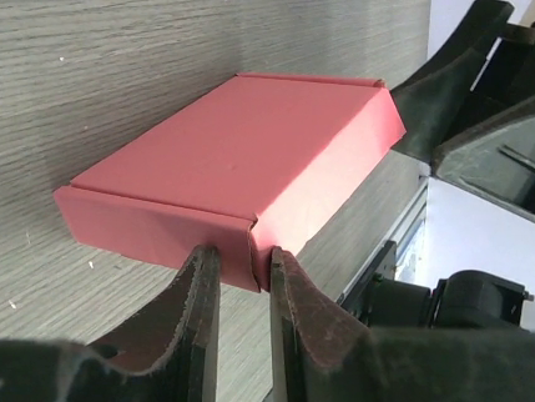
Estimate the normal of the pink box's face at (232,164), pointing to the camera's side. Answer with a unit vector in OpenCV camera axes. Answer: x=-0.12, y=-0.84, z=-0.52
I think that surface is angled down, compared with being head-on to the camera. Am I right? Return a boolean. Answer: false
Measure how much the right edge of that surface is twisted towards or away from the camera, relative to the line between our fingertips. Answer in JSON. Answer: {"direction": "towards", "degrees": 8}
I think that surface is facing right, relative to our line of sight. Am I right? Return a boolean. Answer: false
